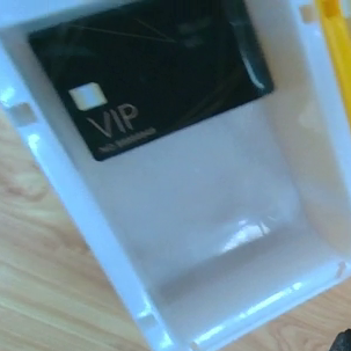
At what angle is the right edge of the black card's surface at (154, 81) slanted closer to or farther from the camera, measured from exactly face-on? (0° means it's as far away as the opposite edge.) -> farther by 7 degrees
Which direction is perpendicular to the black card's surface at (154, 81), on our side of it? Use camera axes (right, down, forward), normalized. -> (0.16, 0.20, -0.97)
